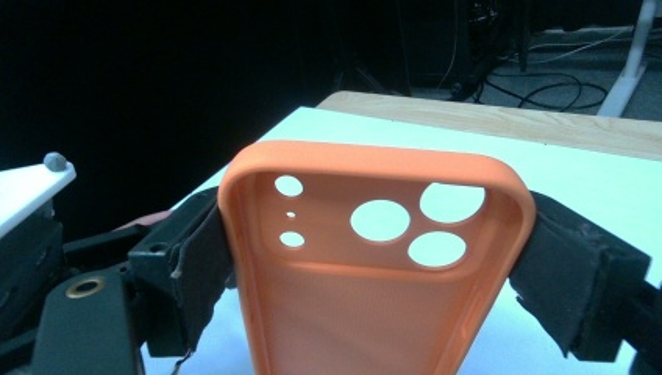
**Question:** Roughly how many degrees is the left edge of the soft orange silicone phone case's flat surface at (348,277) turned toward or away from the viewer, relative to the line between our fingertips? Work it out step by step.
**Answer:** Normal (right, down, forward): x=-0.08, y=0.47, z=-0.88
Line between the fingertips: x=1.00, y=0.01, z=0.01
Result: 5° away from the viewer

